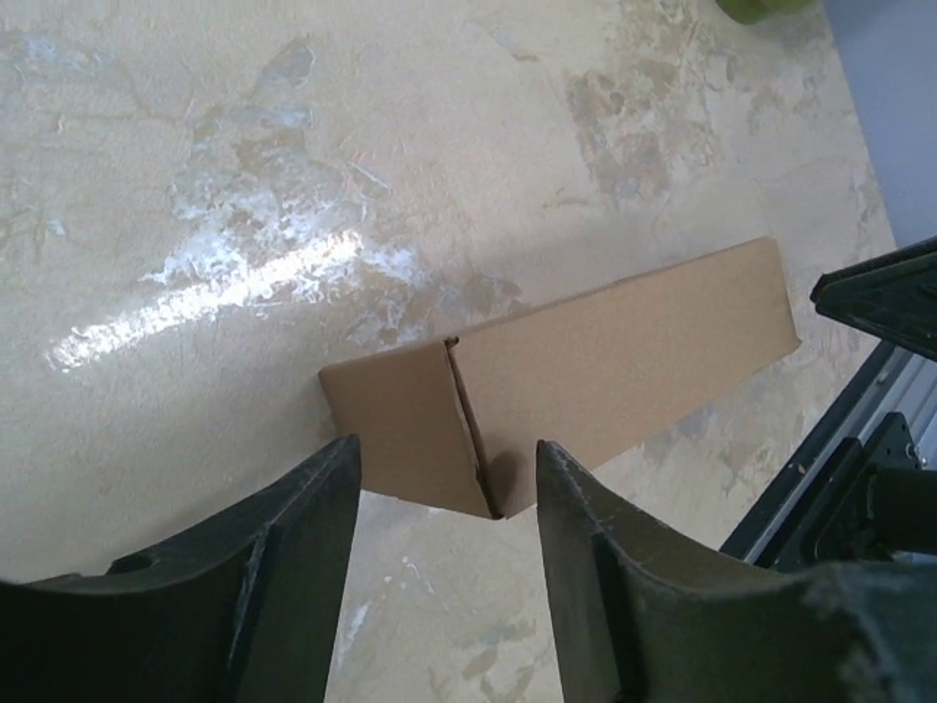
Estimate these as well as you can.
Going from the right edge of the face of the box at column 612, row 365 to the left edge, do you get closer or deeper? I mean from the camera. closer
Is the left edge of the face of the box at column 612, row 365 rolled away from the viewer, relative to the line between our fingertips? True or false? false
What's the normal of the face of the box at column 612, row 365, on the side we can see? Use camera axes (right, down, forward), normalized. x=0.55, y=-0.10, z=-0.83
